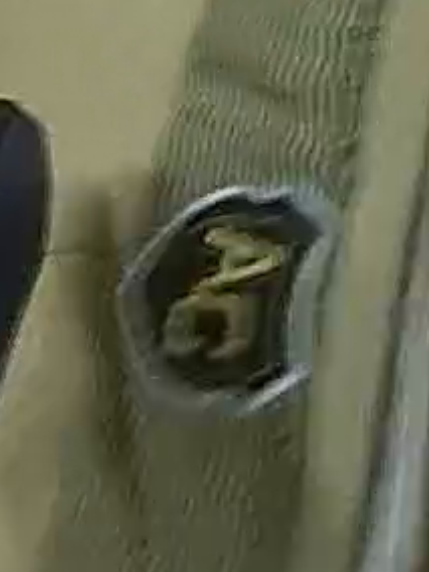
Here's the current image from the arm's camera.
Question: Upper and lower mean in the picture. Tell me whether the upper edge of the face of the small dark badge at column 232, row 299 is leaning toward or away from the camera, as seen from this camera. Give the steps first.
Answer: Normal (right, down, forward): [-0.67, -0.26, -0.70]
Result: Away.

